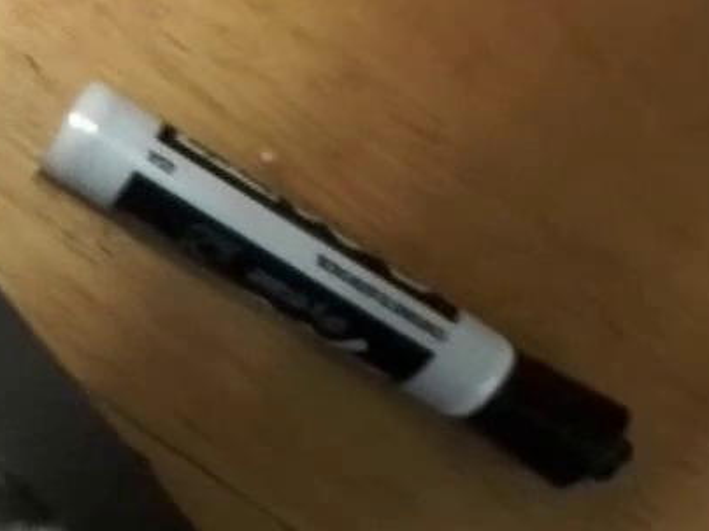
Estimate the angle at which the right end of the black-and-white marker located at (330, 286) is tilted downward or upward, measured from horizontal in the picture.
Down by 32°.
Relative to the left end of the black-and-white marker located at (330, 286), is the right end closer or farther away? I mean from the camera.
Farther away.
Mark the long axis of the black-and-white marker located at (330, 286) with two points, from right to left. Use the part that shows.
(619, 468) and (64, 120)
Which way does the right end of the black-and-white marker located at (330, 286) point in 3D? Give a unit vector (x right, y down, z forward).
(0.80, 0.55, 0.23)
